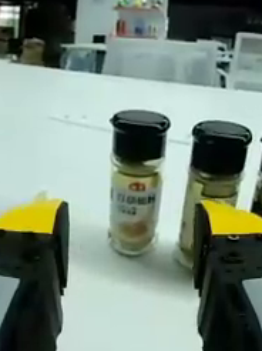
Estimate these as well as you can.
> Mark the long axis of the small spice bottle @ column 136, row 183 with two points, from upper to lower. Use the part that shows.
column 139, row 111 and column 132, row 254
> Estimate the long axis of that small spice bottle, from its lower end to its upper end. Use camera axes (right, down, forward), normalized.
[0.04, -0.91, -0.41]
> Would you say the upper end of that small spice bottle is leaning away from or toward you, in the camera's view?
toward
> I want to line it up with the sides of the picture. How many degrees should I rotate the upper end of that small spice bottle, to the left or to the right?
turn it left by 3°
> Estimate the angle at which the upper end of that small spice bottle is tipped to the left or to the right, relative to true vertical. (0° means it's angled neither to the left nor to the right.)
left by 2°
